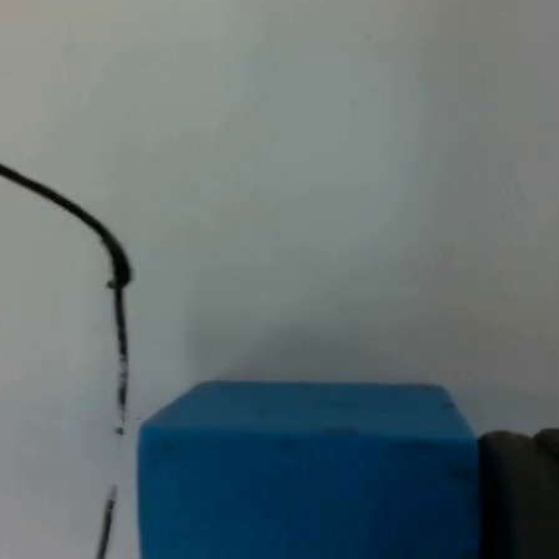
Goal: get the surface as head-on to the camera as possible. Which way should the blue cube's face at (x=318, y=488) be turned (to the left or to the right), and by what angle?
turn it 3 degrees to the right

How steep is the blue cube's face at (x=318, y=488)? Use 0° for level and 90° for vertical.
5 degrees

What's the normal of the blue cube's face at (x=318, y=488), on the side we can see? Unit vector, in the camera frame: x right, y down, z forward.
[-0.11, -0.09, -0.99]

